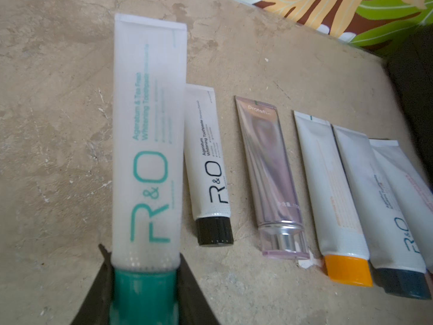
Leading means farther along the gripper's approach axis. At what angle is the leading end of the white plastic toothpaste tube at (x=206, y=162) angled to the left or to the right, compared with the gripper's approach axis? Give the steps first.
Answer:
Ends: upper (x=199, y=82); lower (x=212, y=246)
Axis, lower to upper (right, down, forward): x=-0.09, y=-0.87, z=0.49
Fingers: x=-0.29, y=-0.49, z=0.82
Result: right by 6°
